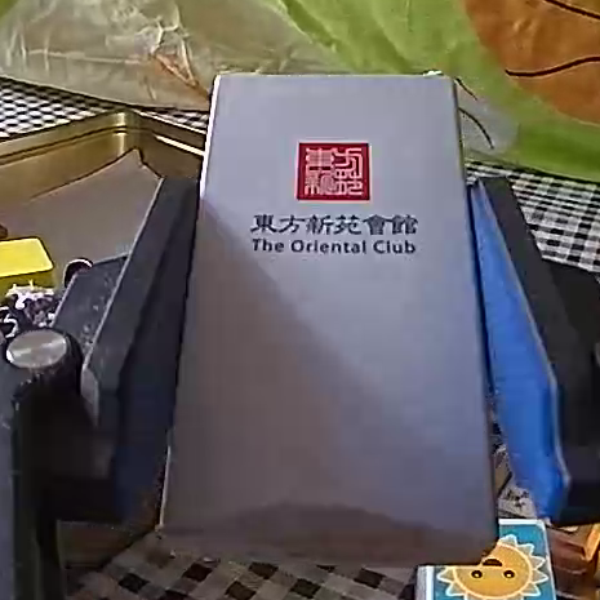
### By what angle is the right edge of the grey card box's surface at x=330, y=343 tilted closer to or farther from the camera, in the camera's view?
1 degree closer

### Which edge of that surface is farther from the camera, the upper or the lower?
Upper

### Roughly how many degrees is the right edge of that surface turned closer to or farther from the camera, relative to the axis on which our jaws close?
1 degree closer

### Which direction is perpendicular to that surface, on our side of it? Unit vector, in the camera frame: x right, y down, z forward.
x=-0.04, y=-0.39, z=-0.92

